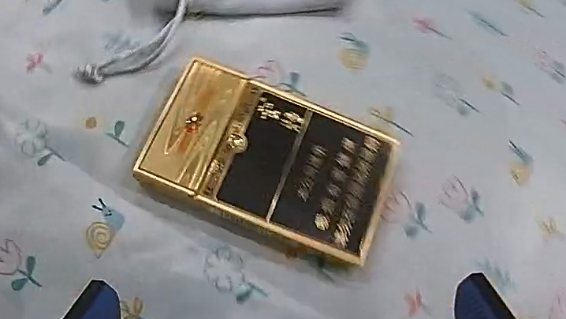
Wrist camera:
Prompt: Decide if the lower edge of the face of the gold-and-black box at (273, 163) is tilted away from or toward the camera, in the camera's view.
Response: toward the camera

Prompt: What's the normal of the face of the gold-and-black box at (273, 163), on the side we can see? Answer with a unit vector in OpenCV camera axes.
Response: [0.16, -0.30, -0.94]

